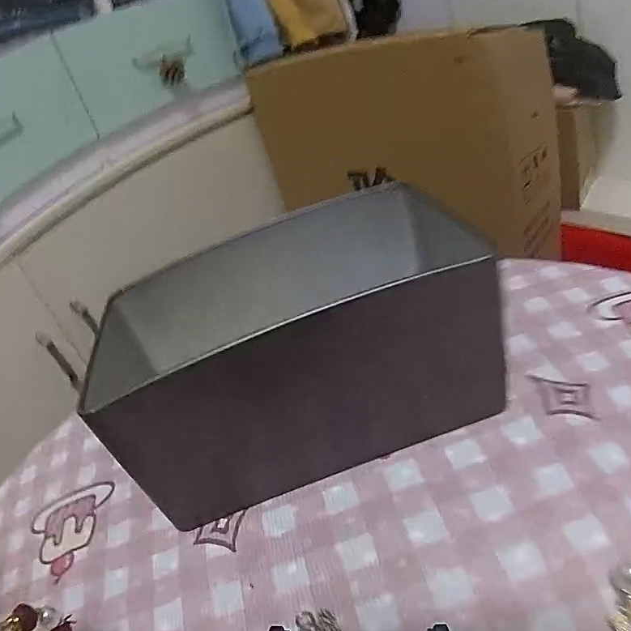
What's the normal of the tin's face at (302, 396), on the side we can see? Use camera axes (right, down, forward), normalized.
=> [0.20, 0.45, -0.87]
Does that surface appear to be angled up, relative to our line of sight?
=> no
